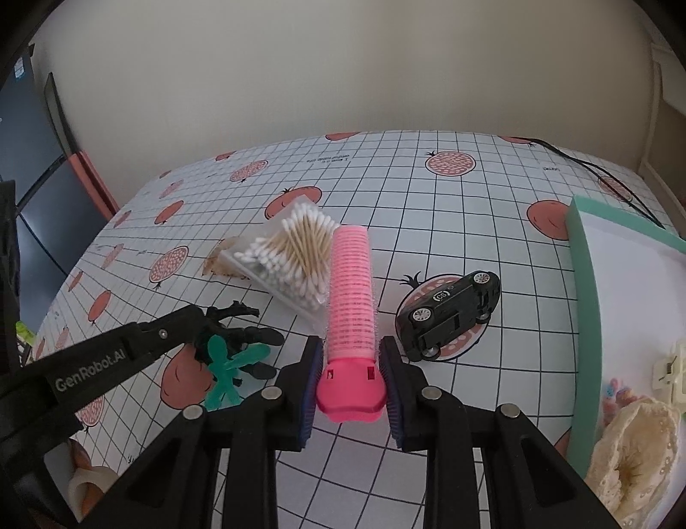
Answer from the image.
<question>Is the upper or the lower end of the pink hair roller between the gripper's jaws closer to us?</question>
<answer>the lower end</answer>
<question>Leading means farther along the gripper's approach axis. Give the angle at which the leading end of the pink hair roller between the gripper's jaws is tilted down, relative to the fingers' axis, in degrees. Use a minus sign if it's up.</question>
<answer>-36</answer>
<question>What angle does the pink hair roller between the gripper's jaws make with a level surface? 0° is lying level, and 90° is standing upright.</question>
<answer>1°</answer>
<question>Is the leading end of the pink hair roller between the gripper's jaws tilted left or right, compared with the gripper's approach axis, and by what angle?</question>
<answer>0°</answer>
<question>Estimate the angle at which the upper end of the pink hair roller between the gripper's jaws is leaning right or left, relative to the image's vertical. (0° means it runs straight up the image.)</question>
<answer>1° left</answer>
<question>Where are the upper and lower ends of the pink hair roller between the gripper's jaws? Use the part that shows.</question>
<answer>(x=349, y=226) and (x=353, y=422)</answer>
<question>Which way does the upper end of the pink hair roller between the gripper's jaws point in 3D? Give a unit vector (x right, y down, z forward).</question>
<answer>x=0.00, y=-0.75, z=0.66</answer>
